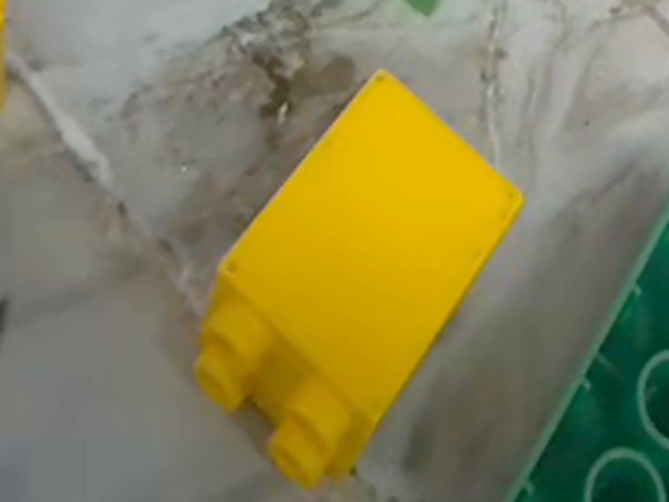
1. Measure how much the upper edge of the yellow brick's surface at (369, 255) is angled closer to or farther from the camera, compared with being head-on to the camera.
19 degrees farther
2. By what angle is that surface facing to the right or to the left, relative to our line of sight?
10 degrees right
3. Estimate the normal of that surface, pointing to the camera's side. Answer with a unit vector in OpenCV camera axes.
(0.14, -0.32, -0.94)
